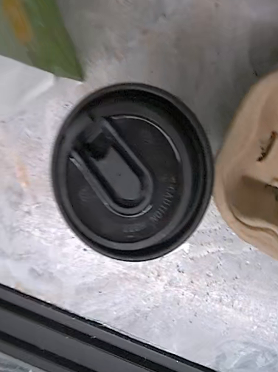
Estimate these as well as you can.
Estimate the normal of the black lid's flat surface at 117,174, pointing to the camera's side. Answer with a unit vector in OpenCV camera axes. (-0.18, 0.15, -0.97)
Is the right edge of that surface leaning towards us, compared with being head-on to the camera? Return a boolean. true
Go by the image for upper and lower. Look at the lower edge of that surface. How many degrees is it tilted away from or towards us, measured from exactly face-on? away by 8 degrees
